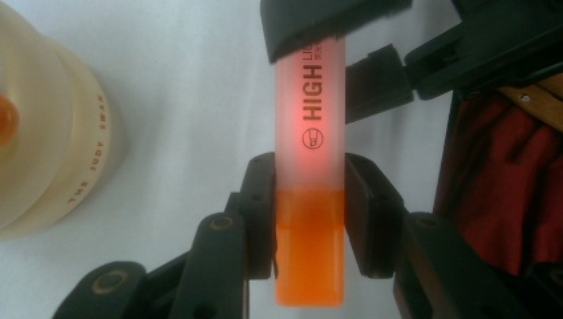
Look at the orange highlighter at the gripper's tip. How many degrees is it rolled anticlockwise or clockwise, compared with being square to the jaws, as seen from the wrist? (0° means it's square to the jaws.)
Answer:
0°
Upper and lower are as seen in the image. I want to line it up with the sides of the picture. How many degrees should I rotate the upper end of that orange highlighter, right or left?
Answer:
Turn it 1° left
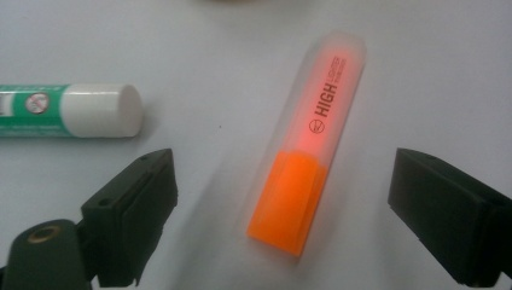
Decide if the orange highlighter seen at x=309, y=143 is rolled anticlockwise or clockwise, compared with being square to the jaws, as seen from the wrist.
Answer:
Clockwise
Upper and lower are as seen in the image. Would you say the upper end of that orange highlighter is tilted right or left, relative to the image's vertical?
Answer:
Right
